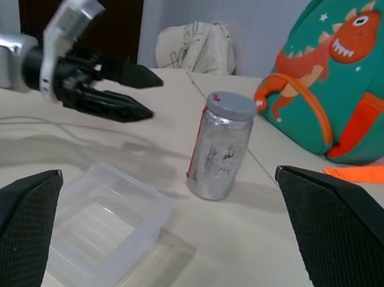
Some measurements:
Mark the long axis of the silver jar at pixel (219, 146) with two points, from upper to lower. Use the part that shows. (234, 93) and (205, 198)
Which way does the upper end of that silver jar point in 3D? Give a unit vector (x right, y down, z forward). [0.19, -0.88, -0.44]
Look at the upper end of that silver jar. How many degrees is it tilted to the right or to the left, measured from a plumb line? left by 2 degrees
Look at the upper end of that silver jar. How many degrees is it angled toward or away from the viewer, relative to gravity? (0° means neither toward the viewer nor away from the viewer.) away by 3 degrees
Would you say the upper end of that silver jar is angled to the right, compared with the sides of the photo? yes
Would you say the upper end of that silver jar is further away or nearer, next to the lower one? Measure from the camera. nearer
